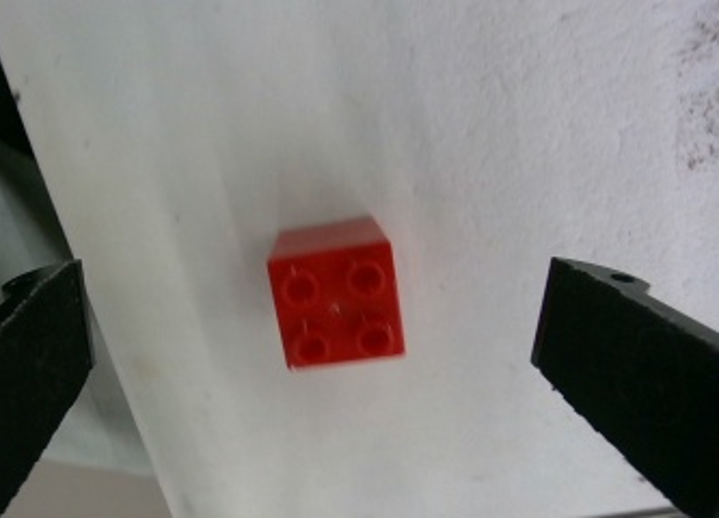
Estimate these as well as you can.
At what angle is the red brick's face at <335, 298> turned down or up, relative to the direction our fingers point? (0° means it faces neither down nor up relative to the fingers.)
7 deg up
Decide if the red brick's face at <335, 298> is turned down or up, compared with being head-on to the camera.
down
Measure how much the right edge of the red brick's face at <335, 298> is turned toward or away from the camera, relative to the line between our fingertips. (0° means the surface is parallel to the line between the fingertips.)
6 deg toward
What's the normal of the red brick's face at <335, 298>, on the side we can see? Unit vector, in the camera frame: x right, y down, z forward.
x=0.11, y=0.19, z=-0.98
